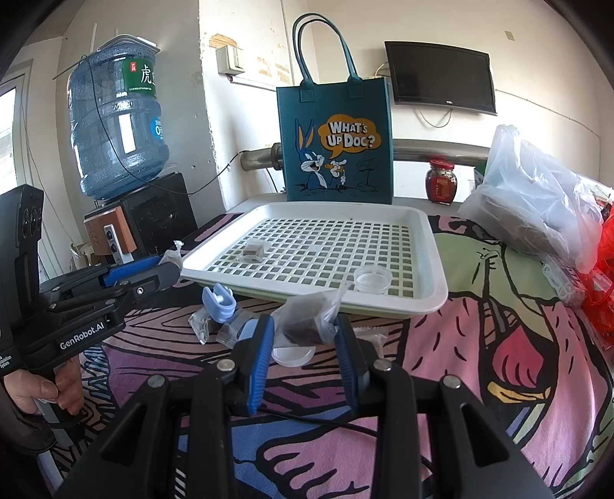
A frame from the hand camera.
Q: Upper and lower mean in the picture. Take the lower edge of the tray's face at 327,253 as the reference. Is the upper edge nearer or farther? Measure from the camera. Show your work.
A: Normal (right, down, forward): x=-0.10, y=-0.87, z=-0.47
Result: Farther.
